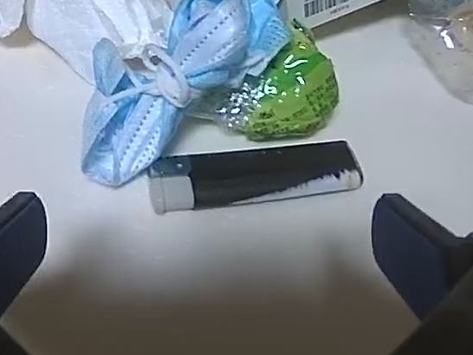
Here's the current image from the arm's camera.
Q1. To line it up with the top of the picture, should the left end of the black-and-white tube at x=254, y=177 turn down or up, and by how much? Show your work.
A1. Ends: left x=145, y=188; right x=362, y=162
Result: turn it 7 deg up

